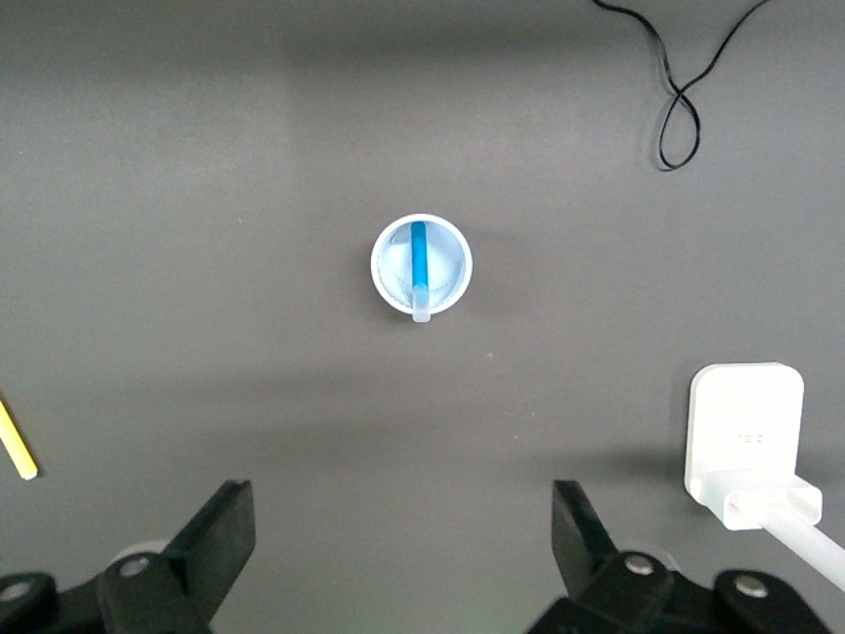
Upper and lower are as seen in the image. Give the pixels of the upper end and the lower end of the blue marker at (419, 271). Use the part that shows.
(418, 221) and (421, 321)

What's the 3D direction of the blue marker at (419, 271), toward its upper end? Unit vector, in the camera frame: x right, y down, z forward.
[-0.03, -0.81, 0.58]

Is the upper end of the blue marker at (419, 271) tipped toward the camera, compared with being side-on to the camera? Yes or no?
No

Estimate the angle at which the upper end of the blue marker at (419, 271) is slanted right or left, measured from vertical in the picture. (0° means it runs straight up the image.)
Left by 2 degrees

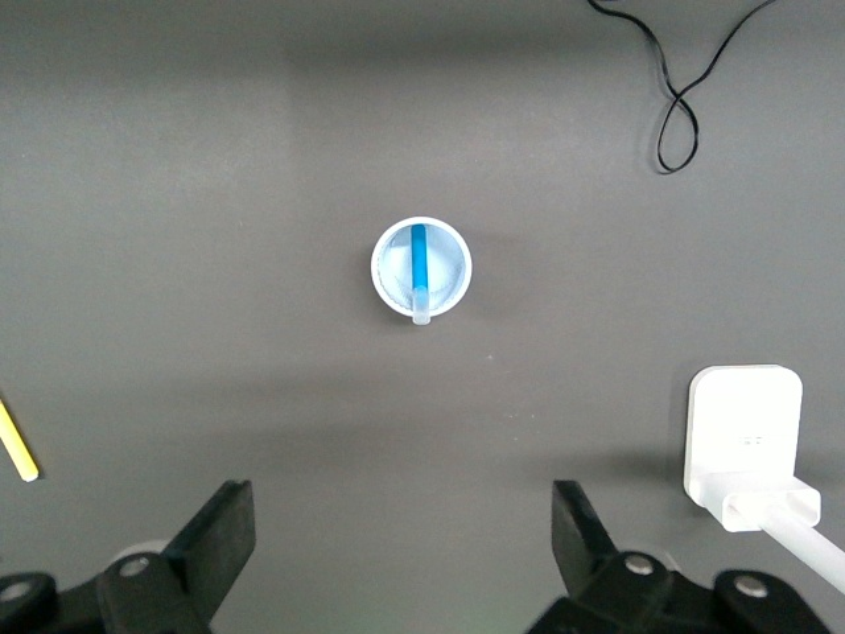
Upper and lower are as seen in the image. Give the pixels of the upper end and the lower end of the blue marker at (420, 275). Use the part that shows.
(418, 225) and (421, 324)

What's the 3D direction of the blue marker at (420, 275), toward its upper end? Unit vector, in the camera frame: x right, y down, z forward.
[-0.03, -0.93, 0.35]

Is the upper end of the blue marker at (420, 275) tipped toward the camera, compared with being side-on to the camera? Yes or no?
No

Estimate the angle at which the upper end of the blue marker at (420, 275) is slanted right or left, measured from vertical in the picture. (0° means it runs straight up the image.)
Left by 2 degrees

